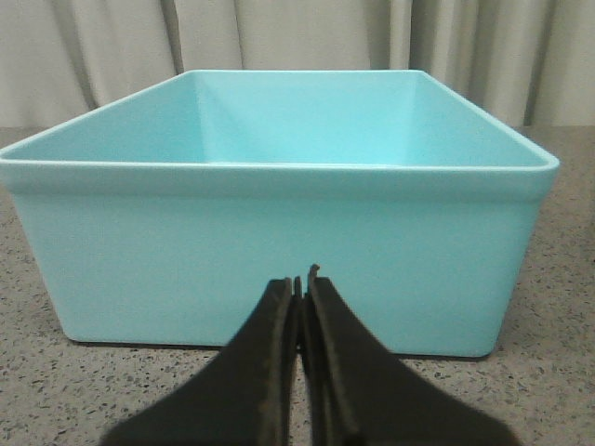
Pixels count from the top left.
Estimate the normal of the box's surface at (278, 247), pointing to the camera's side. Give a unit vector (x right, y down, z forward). x=-0.08, y=0.50, z=-0.86
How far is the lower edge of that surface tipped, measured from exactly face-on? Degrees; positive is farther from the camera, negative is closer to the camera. 34
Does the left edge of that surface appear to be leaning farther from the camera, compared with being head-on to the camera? yes
